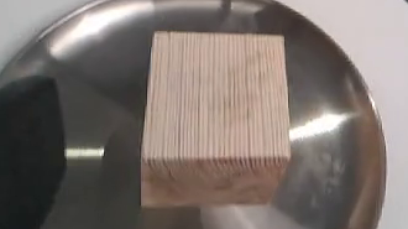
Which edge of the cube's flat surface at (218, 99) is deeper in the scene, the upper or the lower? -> upper
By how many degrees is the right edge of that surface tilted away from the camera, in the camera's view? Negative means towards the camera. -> 6
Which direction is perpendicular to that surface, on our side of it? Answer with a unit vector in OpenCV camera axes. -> x=0.07, y=-0.44, z=-0.89
